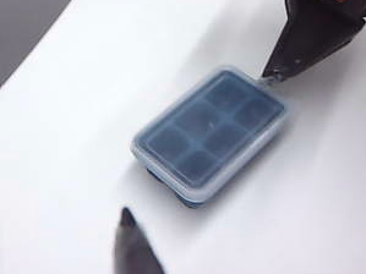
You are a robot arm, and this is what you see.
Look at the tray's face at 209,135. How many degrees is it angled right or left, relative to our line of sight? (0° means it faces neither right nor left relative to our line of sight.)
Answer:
right by 7°
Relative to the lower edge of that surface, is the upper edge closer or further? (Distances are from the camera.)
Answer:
further
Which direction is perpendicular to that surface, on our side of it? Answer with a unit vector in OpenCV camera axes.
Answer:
(0.06, -0.58, -0.81)
